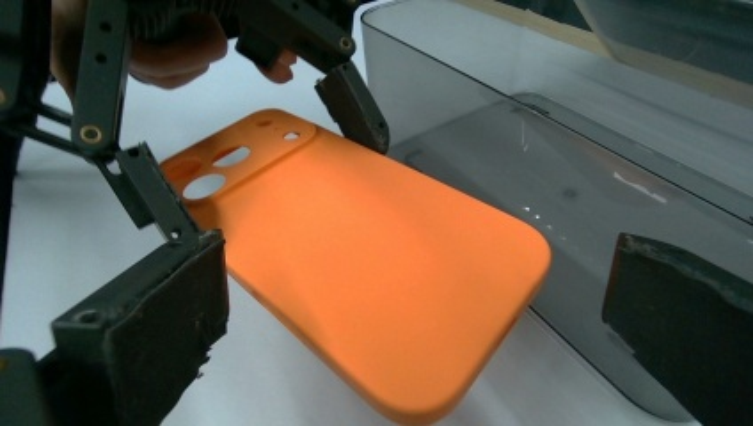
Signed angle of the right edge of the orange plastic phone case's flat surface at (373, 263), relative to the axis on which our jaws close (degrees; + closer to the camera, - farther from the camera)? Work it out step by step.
Normal (right, down, forward): x=-0.06, y=-0.71, z=-0.70
Line between the fingertips: x=1.00, y=0.01, z=0.01
Result: 4

